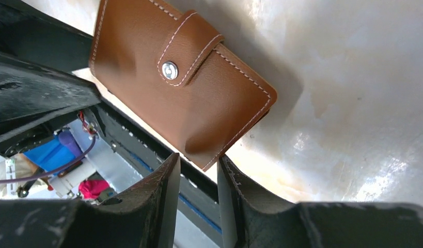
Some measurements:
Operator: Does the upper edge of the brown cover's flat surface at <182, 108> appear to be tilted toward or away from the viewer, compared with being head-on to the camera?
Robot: toward
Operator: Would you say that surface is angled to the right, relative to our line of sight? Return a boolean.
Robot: false
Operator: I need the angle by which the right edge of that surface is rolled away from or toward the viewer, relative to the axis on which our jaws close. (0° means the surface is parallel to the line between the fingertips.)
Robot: 27 deg toward
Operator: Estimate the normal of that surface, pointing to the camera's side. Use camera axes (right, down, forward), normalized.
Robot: (-0.43, 0.48, -0.77)
